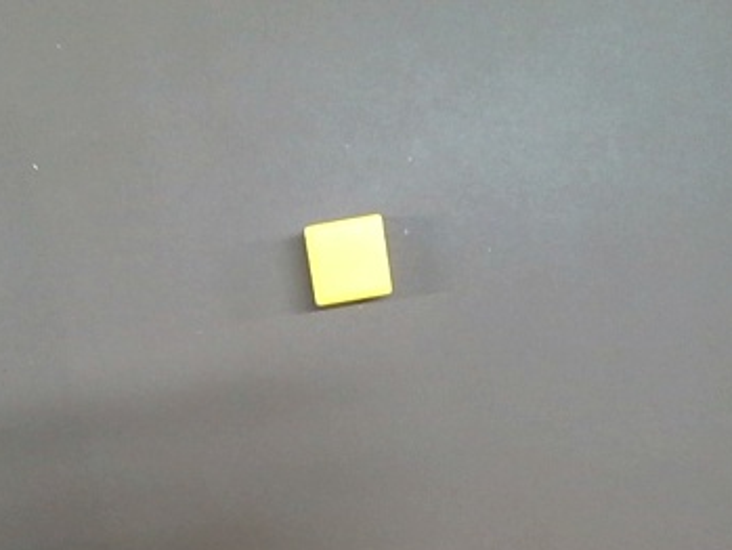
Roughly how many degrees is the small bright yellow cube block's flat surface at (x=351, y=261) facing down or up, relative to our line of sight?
Down by 2 degrees
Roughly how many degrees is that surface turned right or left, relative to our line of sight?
Left by 4 degrees
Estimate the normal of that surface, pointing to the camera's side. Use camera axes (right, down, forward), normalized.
[-0.06, 0.05, -1.00]
